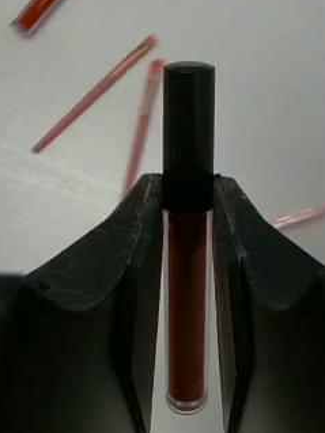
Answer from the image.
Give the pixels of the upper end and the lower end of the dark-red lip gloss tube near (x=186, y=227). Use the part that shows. (x=185, y=63) and (x=187, y=413)
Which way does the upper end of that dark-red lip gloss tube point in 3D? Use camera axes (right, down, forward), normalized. (-0.01, -0.96, -0.29)
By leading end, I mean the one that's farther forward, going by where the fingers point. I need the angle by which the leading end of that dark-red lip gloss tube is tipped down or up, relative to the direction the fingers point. Up by 47°
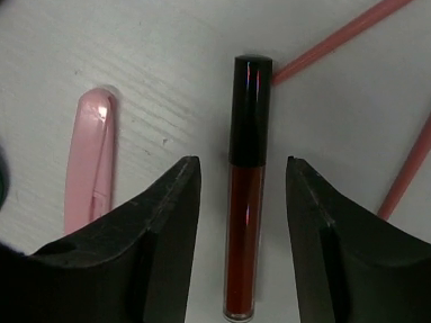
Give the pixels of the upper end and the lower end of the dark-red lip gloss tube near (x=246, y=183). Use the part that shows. (x=253, y=56) and (x=237, y=321)
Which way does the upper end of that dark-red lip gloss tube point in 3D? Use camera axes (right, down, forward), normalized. (0.03, -0.92, -0.39)
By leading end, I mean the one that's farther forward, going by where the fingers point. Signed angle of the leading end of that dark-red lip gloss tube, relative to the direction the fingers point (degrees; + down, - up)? -56
